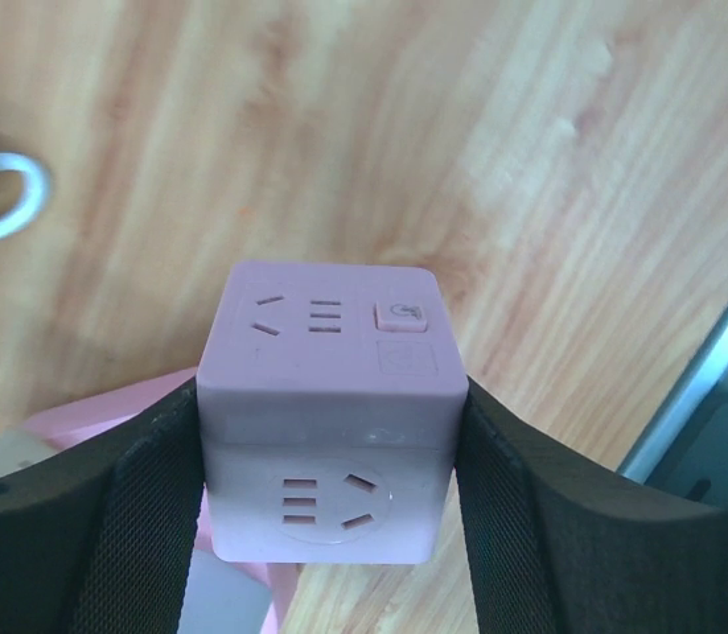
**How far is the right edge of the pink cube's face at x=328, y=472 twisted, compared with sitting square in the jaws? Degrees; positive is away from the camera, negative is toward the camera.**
1

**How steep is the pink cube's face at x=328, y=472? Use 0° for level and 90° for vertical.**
14°

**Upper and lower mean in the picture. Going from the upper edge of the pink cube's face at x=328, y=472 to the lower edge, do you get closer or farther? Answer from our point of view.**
farther

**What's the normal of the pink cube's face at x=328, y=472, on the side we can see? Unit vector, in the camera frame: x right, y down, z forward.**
x=0.03, y=0.47, z=-0.88

